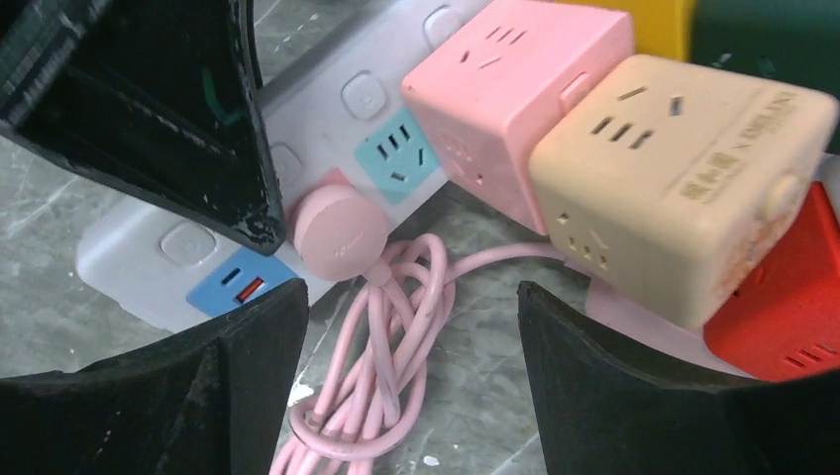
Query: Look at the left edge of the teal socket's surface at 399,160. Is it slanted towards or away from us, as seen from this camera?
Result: Towards
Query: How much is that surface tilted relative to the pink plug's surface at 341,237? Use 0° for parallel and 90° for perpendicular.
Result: 3 deg
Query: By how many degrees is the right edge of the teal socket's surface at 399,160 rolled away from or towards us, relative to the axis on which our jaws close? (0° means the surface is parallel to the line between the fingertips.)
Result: Away by 27 deg
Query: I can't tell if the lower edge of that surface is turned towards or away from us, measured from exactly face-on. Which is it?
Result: Away
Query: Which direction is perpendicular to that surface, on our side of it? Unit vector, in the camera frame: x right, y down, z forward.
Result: [0.43, 0.39, -0.81]
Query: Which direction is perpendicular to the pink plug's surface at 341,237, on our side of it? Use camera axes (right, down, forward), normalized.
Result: [0.43, 0.35, -0.83]
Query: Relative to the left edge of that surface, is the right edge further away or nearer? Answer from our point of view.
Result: Further away
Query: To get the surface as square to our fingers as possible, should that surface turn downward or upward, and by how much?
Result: Turn it down by 27 deg
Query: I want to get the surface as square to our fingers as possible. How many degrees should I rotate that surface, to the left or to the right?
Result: Turn it left by 29 deg
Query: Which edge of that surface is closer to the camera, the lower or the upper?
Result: Upper
